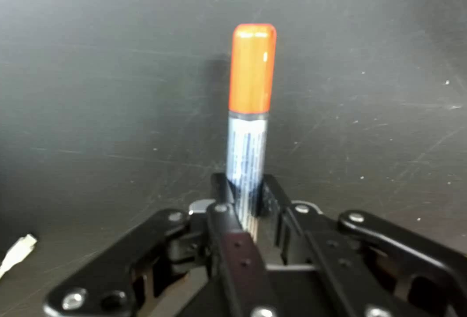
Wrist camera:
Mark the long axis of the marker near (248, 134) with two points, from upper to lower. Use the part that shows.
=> (254, 24) and (242, 238)
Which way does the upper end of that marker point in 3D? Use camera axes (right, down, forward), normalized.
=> x=0.04, y=-0.94, z=-0.34
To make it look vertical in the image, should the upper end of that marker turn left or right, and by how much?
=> turn it left by 3 degrees
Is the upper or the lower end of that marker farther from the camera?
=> lower
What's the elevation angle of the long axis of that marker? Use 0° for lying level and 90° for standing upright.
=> 3 degrees
